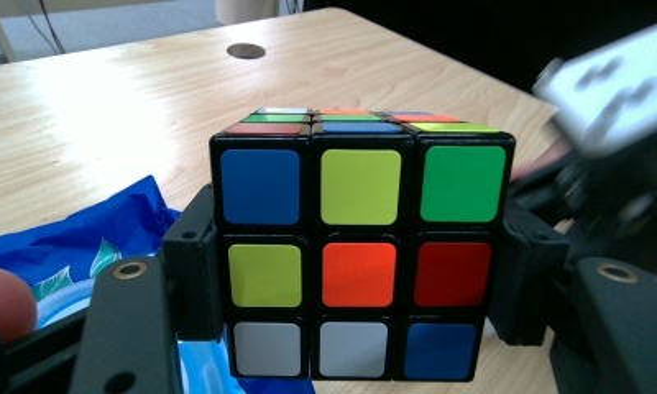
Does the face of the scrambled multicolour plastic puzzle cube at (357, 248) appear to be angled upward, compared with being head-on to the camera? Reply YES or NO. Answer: NO
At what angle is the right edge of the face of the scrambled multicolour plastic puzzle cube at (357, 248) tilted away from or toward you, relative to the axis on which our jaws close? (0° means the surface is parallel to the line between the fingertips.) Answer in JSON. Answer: {"direction": "toward", "degrees": 2}
